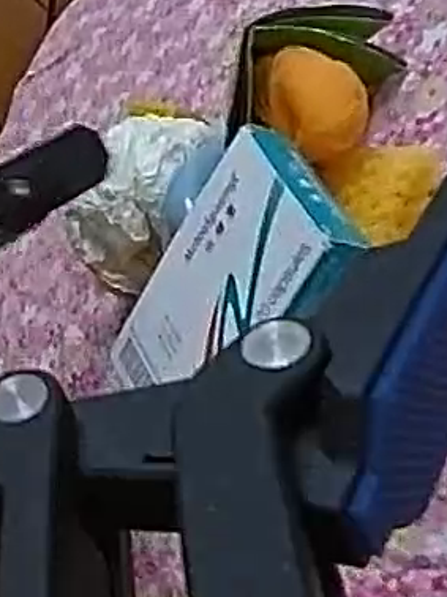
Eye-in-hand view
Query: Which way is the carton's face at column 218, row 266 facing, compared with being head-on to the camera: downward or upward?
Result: upward
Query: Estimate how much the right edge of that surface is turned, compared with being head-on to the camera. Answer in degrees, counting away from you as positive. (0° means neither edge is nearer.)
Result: -50
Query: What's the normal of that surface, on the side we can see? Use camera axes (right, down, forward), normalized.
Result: (-0.75, -0.15, -0.64)
